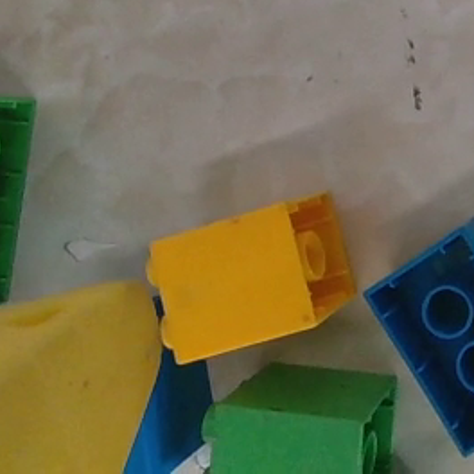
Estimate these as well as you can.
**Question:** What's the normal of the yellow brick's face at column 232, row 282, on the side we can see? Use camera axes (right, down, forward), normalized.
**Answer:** (-0.44, 0.14, -0.89)

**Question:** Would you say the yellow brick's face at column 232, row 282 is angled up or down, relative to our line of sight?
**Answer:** down

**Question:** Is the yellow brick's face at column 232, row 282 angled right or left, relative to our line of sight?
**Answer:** left

